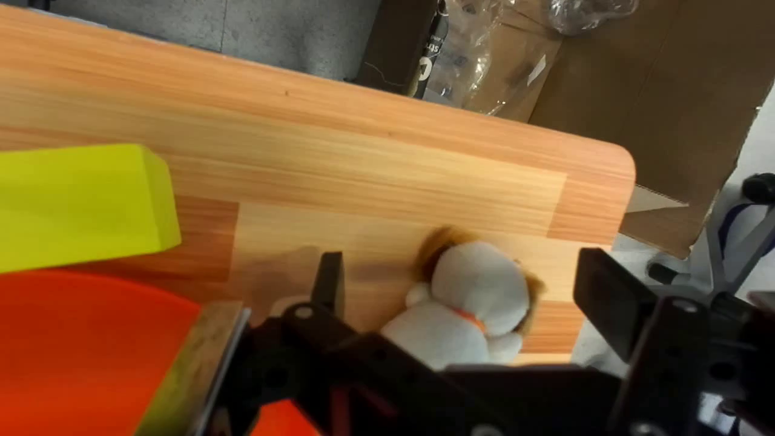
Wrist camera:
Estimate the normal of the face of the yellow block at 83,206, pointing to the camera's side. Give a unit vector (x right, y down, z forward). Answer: [0.32, 0.24, -0.92]
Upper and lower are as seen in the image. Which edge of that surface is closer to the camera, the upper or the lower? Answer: upper
